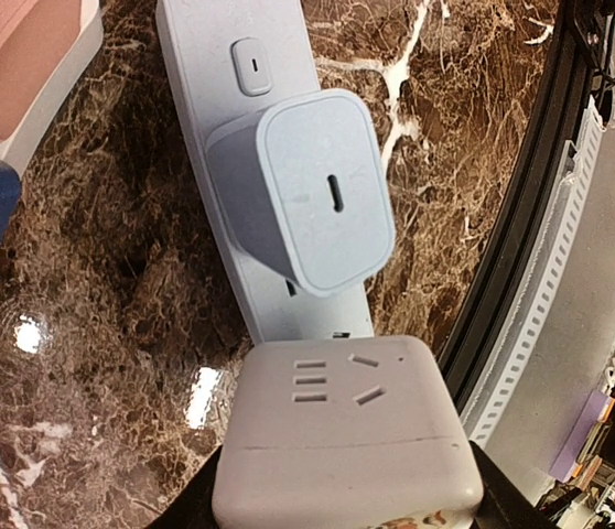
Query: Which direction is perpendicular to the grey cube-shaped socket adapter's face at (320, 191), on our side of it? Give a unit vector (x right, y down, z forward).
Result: (0.44, 0.20, -0.87)
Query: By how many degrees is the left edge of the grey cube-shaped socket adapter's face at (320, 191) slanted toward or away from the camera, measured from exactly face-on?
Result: 28 deg toward the camera.
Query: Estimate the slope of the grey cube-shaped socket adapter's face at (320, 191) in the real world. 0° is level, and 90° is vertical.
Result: 2 deg.
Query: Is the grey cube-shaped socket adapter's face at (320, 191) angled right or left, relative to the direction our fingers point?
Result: Right.
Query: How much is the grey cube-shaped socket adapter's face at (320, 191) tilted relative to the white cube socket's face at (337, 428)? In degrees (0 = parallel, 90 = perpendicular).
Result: 83 deg.
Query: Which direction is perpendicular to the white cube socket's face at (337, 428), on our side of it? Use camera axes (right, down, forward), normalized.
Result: (-0.05, -0.92, -0.39)
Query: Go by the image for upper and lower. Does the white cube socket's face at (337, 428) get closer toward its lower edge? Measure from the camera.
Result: Yep.
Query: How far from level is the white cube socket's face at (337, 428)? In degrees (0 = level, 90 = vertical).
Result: 84 deg.
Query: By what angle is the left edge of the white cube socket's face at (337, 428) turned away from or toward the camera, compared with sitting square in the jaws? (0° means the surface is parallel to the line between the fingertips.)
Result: 0 deg.
